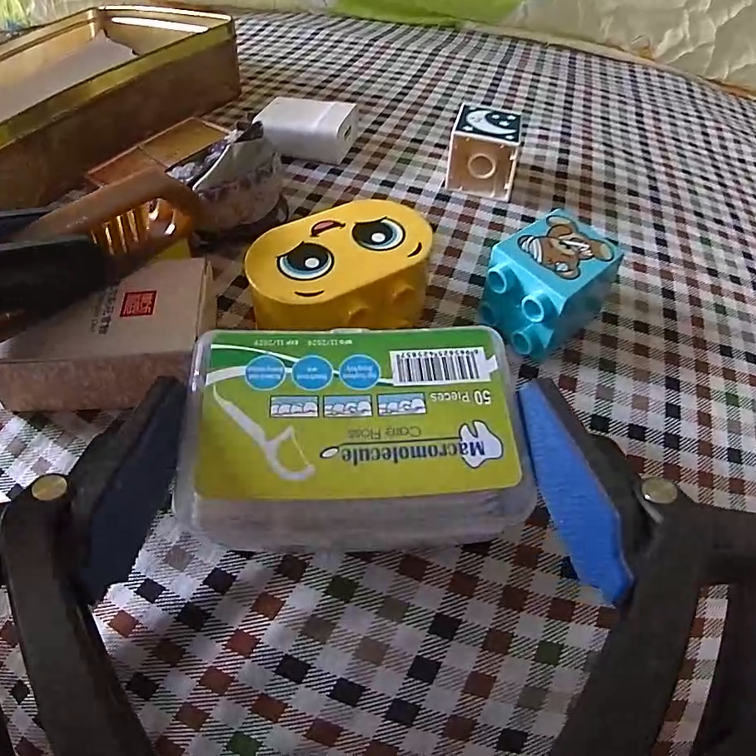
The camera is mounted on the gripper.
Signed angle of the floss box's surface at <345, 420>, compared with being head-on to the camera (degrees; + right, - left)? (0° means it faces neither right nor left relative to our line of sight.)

1

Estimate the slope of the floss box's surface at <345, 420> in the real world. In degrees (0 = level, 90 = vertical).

4°

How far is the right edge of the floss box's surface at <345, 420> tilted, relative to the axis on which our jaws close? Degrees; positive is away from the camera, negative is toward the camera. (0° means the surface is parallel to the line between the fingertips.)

1

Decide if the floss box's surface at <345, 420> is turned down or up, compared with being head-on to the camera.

up

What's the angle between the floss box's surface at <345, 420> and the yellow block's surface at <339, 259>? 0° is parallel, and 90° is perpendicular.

4°

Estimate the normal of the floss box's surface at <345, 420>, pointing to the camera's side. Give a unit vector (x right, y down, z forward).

[0.07, -0.51, -0.86]

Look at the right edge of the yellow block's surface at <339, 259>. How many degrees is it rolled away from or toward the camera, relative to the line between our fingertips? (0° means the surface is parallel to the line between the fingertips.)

0°

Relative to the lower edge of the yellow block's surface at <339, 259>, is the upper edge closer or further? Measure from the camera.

further

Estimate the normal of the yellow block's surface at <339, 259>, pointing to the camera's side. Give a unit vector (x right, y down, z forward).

[0.04, -0.57, -0.82]

